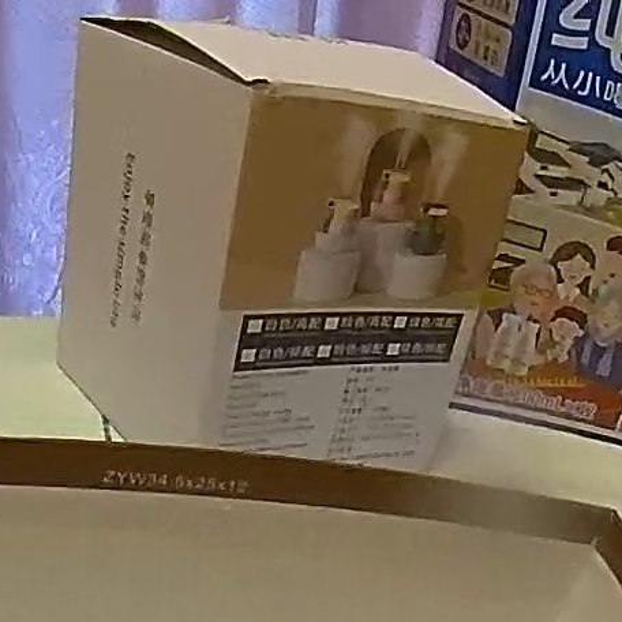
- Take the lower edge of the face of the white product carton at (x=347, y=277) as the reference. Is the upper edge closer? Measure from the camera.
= Yep
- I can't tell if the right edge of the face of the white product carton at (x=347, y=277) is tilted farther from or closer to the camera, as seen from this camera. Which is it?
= Farther
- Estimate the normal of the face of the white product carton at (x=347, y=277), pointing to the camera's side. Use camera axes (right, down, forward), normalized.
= [0.53, 0.44, -0.73]
